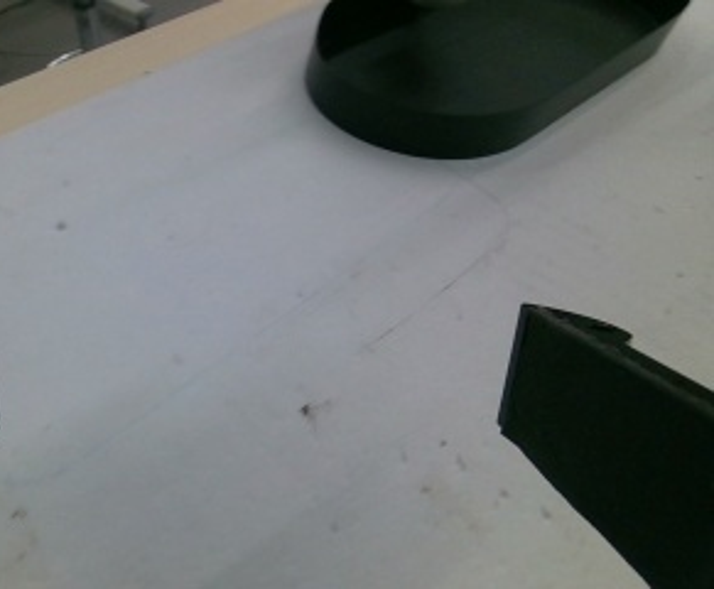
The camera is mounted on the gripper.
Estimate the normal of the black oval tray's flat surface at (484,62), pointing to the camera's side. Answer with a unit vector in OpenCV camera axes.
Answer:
x=0.22, y=-0.60, z=-0.77
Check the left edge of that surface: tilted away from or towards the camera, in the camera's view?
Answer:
towards the camera
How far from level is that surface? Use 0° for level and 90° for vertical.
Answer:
1 degree
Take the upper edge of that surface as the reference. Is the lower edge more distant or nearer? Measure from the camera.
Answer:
nearer
